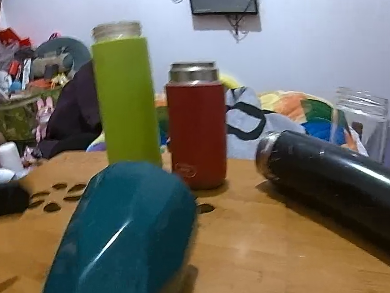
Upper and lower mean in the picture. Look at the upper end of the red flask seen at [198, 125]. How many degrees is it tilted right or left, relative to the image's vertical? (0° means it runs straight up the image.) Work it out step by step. Ends: upper [194, 62]; lower [199, 189]
Result: 2° left.
